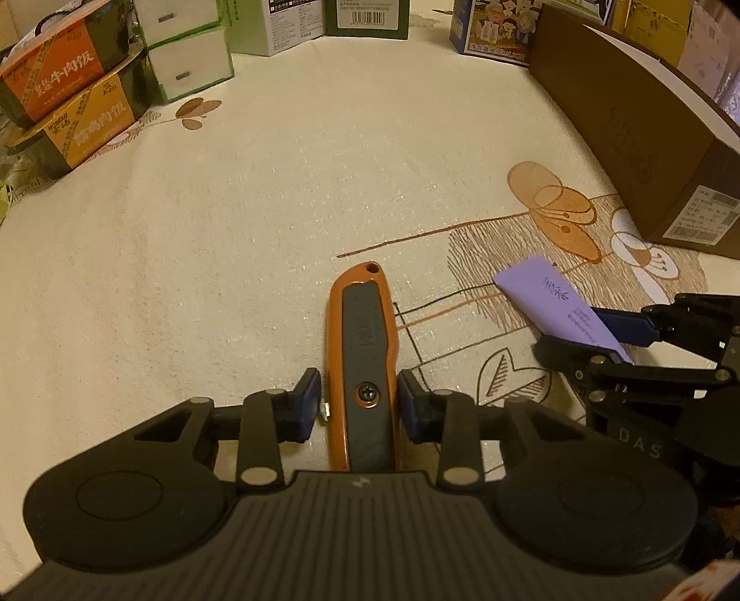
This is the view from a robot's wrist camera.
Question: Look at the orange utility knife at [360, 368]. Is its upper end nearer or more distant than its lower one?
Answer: more distant

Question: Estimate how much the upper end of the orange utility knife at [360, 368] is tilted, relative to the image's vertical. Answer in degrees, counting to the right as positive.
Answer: 0

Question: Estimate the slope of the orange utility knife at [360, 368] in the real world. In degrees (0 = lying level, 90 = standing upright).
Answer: 4°

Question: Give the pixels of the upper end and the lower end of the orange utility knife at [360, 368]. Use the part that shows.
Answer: [360, 262] and [361, 472]

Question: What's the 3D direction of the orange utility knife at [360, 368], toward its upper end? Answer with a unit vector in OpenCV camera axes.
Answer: (-0.02, -0.84, 0.54)

